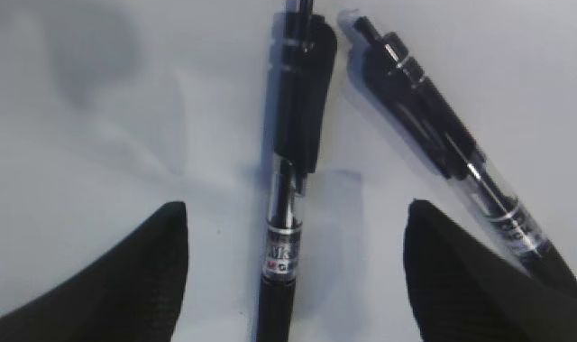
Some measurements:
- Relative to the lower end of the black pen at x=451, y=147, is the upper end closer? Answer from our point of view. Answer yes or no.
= Yes.
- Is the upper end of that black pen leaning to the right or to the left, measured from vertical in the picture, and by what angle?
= To the left by 38°.
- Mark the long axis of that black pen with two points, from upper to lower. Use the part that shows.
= x=352, y=23 and x=571, y=298
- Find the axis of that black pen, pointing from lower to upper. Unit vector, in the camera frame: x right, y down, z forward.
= [-0.64, -0.72, -0.26]
